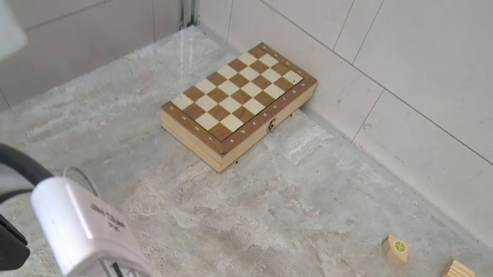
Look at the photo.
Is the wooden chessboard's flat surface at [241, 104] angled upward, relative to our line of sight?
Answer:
Yes
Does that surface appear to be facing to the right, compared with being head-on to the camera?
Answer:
Yes
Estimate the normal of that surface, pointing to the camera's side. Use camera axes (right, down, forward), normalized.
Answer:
(0.20, -0.75, -0.64)
